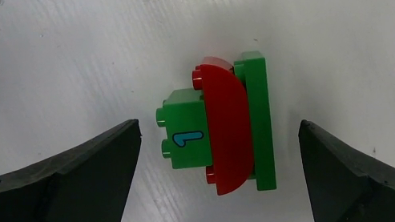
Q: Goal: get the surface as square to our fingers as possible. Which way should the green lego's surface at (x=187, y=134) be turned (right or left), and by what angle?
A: turn it 2° right
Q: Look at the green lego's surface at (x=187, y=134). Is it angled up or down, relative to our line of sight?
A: down
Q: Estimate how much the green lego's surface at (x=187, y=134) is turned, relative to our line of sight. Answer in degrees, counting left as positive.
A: 10
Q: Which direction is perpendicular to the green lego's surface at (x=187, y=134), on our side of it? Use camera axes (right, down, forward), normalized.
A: x=-0.13, y=0.28, z=-0.95
